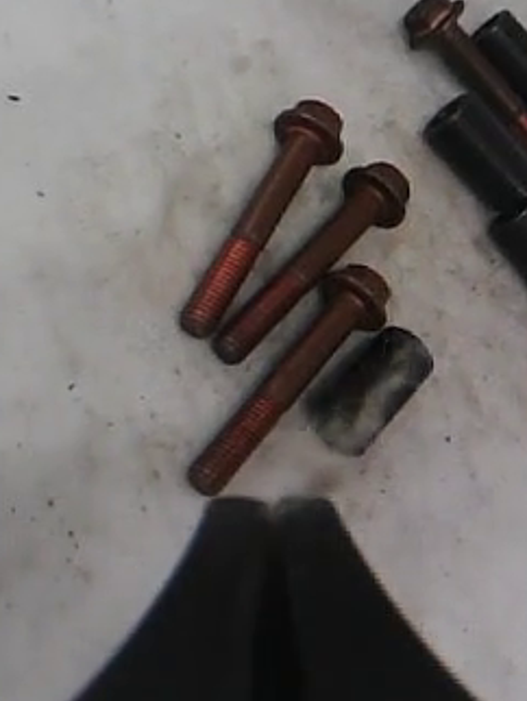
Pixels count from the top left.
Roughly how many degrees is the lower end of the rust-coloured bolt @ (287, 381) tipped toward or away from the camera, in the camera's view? Toward by 24°
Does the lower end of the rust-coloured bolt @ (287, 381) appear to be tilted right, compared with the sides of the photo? No
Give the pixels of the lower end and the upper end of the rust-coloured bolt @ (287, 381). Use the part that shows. (196, 490) and (376, 274)
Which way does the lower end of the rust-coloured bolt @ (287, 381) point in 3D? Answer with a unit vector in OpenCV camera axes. (-0.60, 0.69, -0.40)
